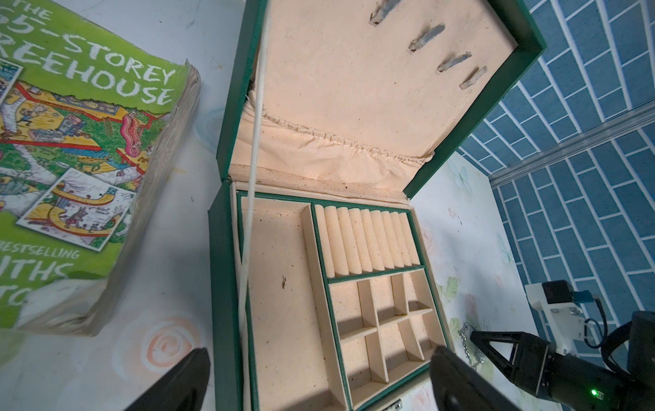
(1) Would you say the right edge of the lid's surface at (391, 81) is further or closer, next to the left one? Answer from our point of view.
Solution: Further
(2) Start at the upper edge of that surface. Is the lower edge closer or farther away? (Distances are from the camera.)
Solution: Farther away
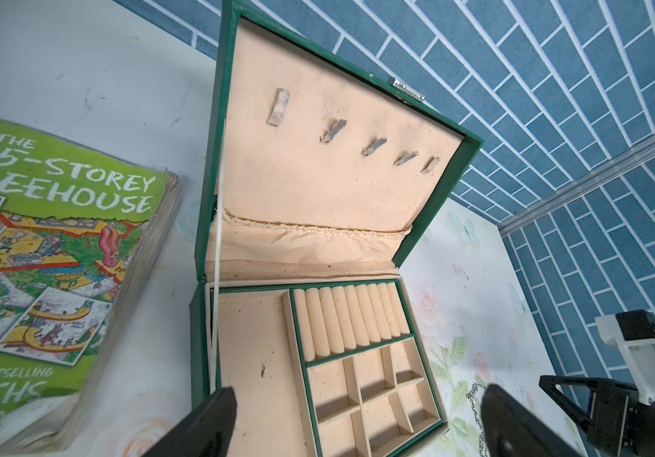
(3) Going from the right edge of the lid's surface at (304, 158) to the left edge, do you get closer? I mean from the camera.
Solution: Yes
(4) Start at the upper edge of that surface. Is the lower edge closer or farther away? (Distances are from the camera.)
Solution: Farther away
